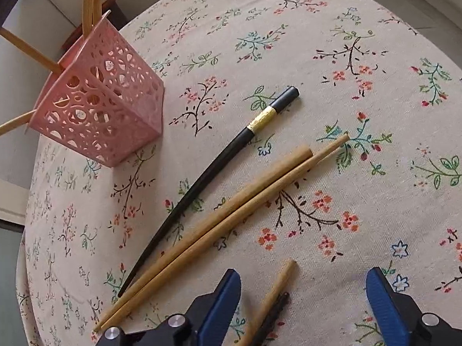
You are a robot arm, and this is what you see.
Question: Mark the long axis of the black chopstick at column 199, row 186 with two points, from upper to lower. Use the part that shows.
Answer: column 297, row 89 and column 118, row 297

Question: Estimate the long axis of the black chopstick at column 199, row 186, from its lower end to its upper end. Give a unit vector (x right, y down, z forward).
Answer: (0.69, -0.73, -0.05)

